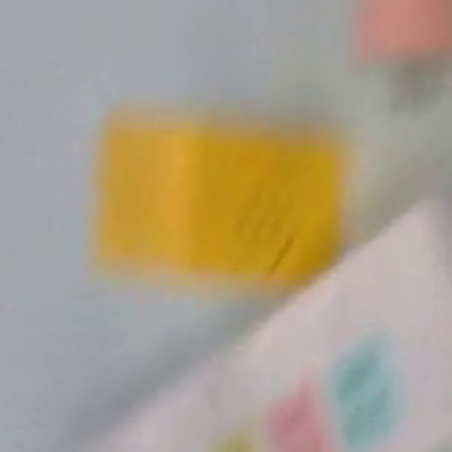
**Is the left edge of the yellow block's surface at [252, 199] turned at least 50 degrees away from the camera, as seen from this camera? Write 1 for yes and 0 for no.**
0

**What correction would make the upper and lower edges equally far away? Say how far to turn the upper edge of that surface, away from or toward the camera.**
Turn it 3 degrees away from the camera

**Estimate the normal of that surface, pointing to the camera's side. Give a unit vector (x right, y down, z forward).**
x=0.49, y=0.06, z=-0.87

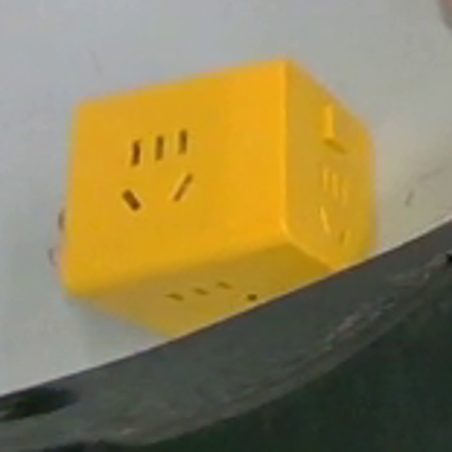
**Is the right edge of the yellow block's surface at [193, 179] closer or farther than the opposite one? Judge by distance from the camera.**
Closer

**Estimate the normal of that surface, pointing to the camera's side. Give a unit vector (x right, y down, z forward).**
x=-0.47, y=-0.33, z=-0.82

